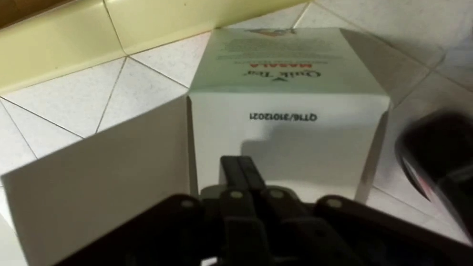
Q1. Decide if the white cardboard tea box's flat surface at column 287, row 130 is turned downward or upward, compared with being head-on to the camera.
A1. Down.

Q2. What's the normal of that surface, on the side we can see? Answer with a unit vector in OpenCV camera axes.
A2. (-0.05, 0.52, -0.85)

